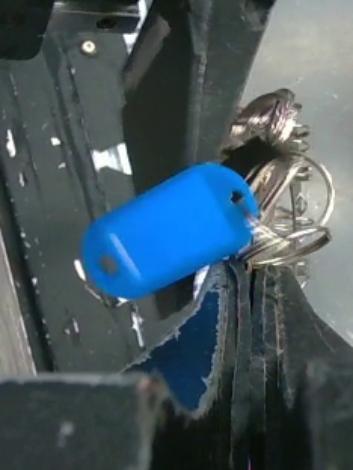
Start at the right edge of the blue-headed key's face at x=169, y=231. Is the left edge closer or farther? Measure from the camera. Farther.
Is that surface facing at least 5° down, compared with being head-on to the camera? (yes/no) Yes.
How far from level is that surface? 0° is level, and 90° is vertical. 44°.
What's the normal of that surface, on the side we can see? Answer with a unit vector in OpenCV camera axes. x=-0.29, y=0.29, z=-0.91
